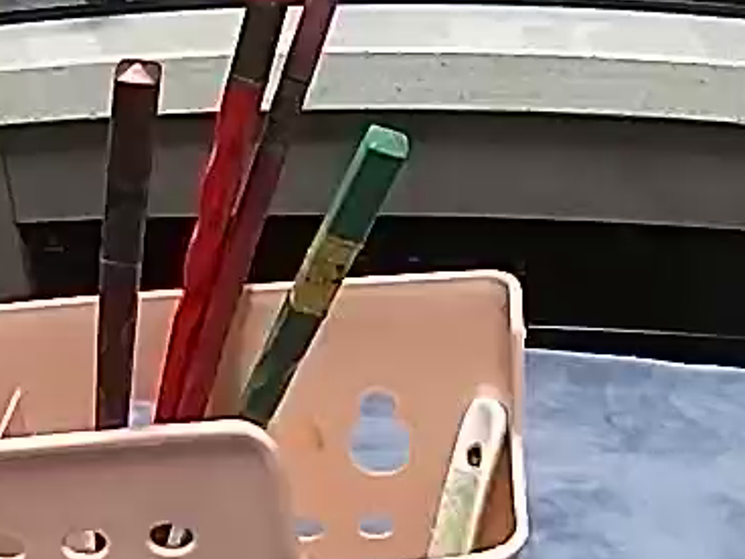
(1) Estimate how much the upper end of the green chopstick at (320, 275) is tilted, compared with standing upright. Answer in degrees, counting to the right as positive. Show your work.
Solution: Ends: upper (394, 130); lower (249, 421)
Axis, lower to upper (right, down, forward): (0.37, -0.70, -0.61)
Up: (-0.07, -0.89, -0.46)
Result: 25
